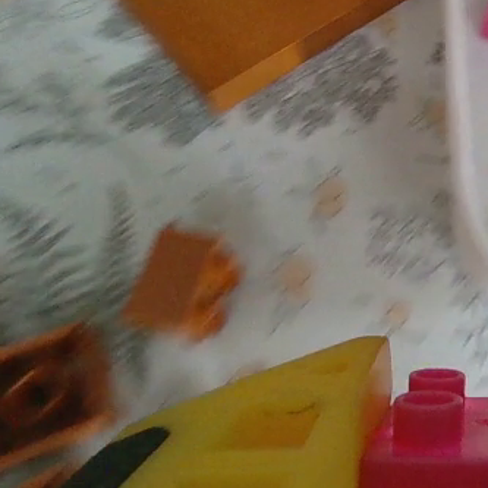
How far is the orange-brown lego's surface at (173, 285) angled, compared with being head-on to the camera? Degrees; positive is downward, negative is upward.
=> -13
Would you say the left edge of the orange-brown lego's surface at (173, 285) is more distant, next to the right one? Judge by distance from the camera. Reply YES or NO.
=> YES
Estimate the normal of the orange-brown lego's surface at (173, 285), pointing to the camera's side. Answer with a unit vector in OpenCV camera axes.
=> [-0.15, -0.28, -0.95]
